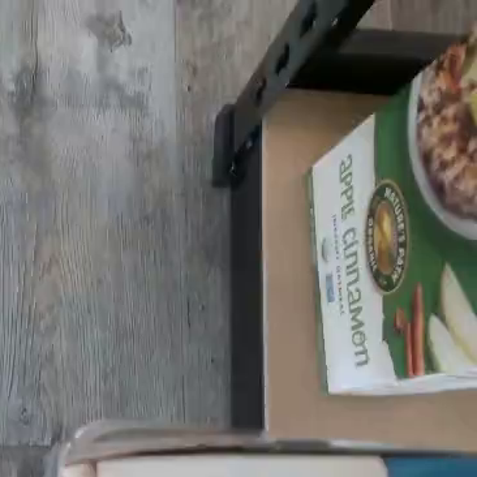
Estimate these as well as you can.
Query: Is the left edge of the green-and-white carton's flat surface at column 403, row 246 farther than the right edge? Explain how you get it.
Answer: Normal (right, down, forward): x=-0.95, y=0.00, z=-0.31
Result: Yes.
